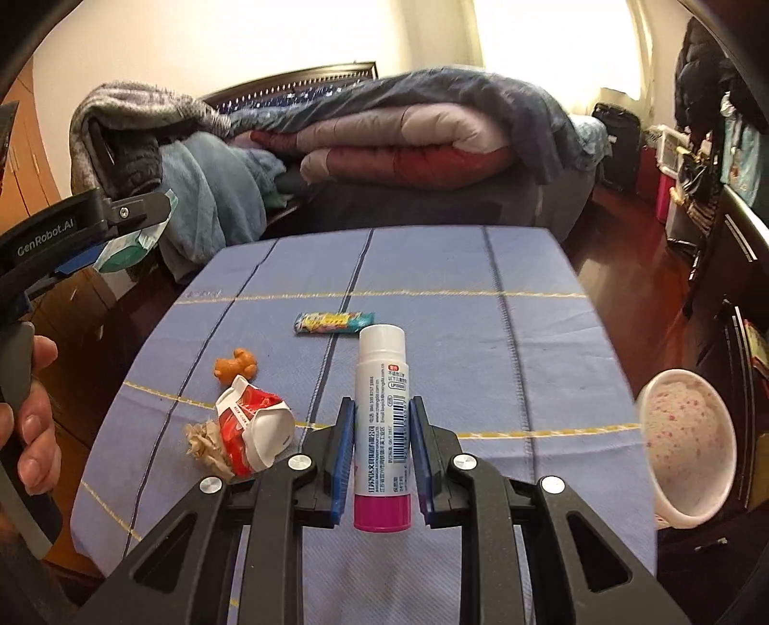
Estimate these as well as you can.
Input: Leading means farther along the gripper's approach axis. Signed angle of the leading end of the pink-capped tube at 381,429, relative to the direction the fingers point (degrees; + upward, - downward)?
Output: 54
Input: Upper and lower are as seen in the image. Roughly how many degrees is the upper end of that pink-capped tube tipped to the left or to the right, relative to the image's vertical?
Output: 0°.
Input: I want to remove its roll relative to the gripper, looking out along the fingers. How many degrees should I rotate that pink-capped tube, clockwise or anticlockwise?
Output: 0°.
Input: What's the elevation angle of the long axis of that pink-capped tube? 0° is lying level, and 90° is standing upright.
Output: 22°.
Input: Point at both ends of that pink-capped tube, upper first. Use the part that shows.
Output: 381,324 and 381,532
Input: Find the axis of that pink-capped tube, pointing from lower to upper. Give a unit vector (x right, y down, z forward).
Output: (0.00, -0.91, 0.42)
